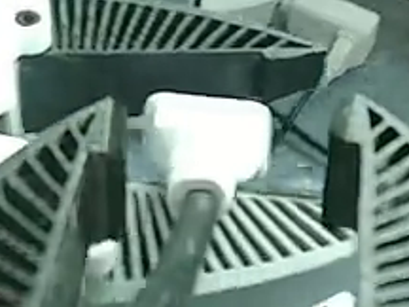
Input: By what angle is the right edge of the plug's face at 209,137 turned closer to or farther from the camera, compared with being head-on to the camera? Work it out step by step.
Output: Normal (right, down, forward): [0.03, -0.79, -0.62]
Result: 3 degrees farther from the camera
